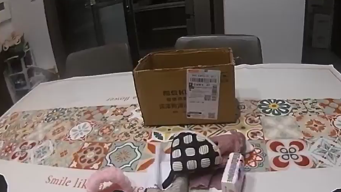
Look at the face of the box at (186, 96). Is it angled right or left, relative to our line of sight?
Left.
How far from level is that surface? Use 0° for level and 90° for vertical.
90°.
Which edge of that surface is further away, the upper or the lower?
Lower.
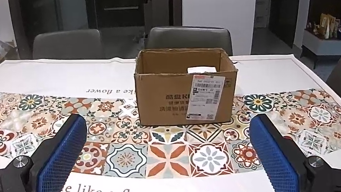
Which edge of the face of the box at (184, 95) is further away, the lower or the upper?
Lower.
